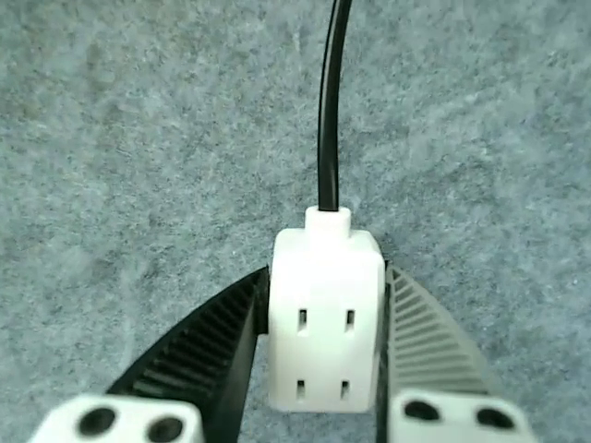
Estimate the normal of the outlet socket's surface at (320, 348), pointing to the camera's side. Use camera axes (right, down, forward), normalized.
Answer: x=-0.11, y=0.23, z=-0.97
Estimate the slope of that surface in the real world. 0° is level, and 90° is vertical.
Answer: 7 degrees.
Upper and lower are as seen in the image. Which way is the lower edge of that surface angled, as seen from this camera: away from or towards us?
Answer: Away from us.
